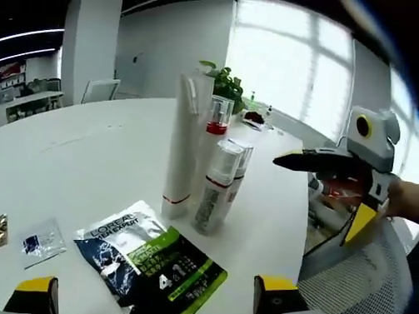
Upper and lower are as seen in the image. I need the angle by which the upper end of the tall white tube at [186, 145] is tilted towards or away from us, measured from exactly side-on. towards by 22 degrees
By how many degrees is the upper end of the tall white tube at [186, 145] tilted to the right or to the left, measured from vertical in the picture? right by 12 degrees
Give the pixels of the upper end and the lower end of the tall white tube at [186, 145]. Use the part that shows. [200, 71] and [170, 218]
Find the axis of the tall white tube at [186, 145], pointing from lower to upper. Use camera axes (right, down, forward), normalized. [0.26, -0.90, -0.35]
